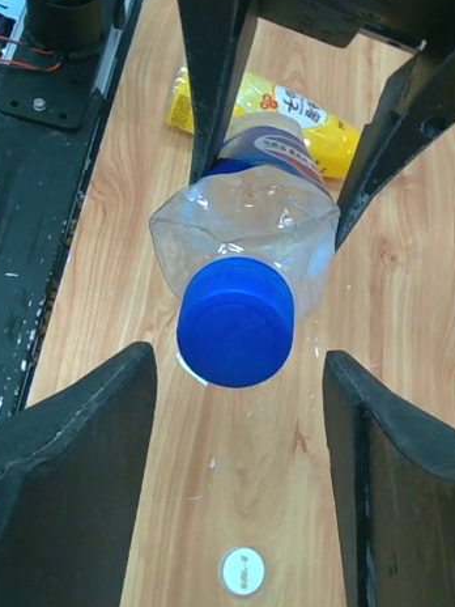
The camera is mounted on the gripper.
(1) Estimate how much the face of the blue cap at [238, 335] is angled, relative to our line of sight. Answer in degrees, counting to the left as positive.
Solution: 3
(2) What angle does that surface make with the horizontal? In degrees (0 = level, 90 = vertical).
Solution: 53°
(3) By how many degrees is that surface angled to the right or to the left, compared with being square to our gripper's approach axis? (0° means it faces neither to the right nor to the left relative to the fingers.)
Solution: 0°
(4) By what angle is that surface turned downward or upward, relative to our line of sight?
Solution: 33° down
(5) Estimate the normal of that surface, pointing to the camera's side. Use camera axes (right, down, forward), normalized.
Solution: [-0.06, 0.49, -0.87]
